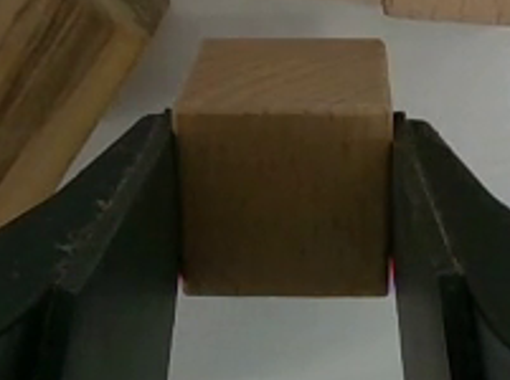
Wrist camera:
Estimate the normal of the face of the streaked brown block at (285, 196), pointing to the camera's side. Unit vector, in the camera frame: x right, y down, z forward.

(-0.06, 0.49, -0.87)

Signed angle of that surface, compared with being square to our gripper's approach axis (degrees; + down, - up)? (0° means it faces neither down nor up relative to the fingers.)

-31

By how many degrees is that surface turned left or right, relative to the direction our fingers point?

0 degrees.

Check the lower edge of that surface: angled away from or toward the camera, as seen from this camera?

Away.

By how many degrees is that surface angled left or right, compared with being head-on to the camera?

Left by 2 degrees.

